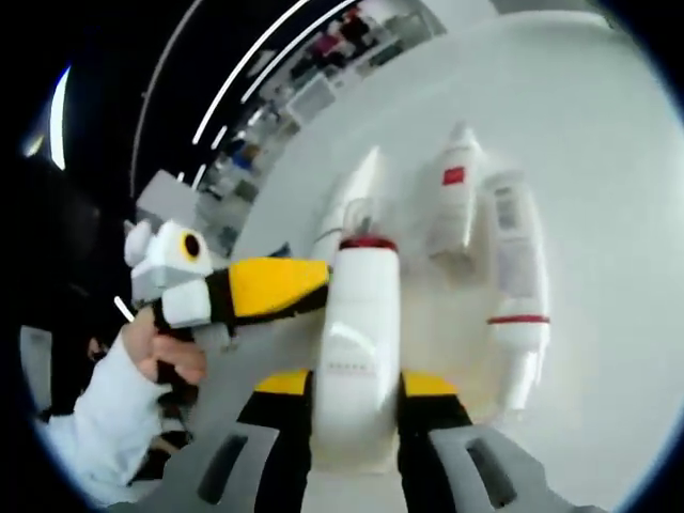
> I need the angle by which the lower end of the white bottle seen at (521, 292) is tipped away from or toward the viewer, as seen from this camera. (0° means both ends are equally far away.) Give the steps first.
Ends: lower (510, 412); upper (501, 172)
Axis, upper to lower (right, down, forward): (-0.20, 0.91, -0.37)
Result: Toward by 21°.
